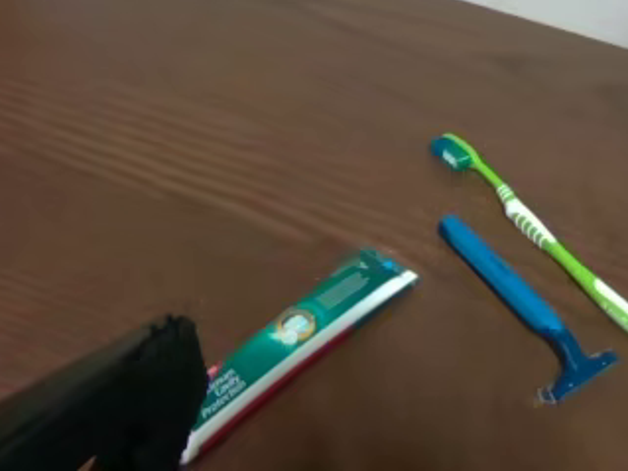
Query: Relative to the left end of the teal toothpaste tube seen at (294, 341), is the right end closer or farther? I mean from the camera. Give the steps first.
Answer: Ends: right (399, 253); left (169, 444)
Axis, left to right (right, down, forward): (0.66, -0.44, 0.60)
Result: Farther
